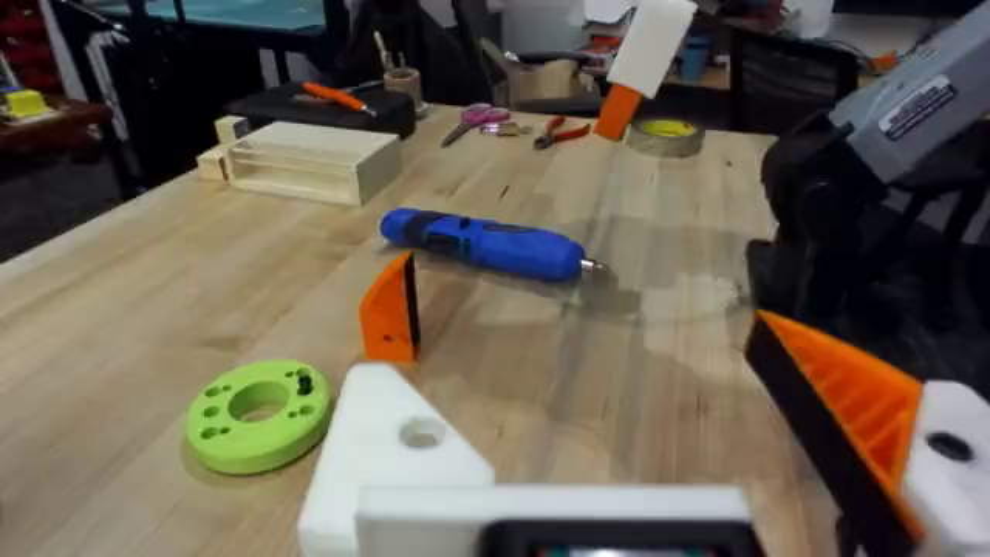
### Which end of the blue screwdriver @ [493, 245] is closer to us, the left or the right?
Right.

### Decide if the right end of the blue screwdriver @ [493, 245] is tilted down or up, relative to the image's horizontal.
Down.

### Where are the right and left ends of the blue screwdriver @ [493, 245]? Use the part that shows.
[605, 269] and [381, 222]

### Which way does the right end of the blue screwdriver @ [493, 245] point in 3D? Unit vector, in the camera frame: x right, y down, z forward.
[0.91, 0.21, -0.37]

